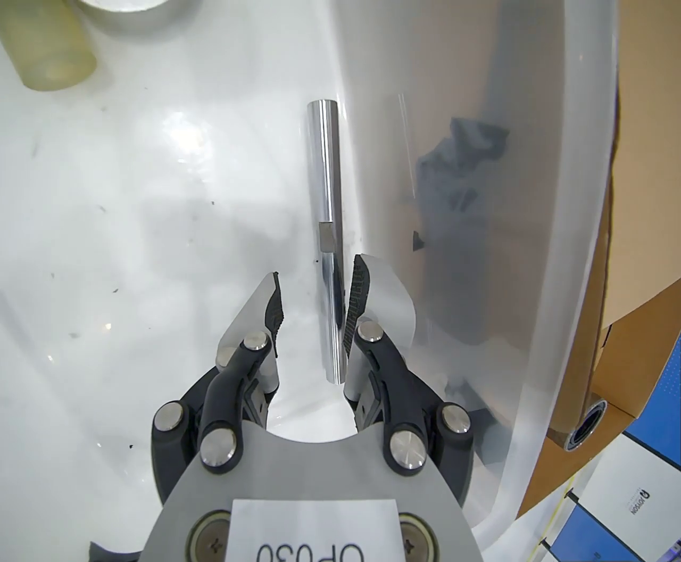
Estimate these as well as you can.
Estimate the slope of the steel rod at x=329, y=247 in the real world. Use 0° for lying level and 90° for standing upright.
1 degree
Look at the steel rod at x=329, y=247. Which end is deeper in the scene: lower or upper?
lower
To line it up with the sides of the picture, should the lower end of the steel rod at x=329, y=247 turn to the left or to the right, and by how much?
turn it 2 degrees left
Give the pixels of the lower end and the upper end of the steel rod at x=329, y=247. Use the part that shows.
x=333, y=384 and x=322, y=99
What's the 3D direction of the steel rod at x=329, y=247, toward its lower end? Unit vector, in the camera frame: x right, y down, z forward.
[0.02, 0.93, 0.36]
